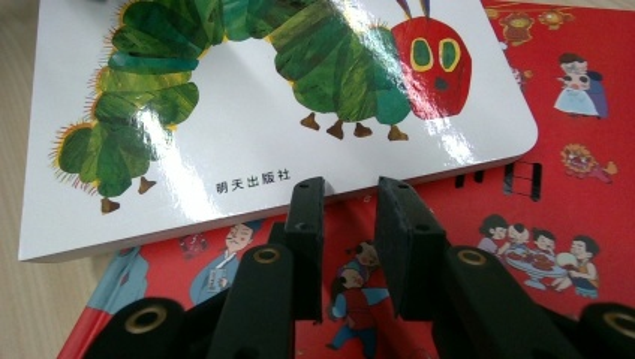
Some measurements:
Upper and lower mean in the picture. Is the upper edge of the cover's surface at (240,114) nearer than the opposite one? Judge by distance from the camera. No
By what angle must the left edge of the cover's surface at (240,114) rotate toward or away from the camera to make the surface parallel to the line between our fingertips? Turn it 4° toward the camera
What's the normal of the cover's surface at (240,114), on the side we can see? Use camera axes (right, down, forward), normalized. [-0.06, -0.29, -0.95]
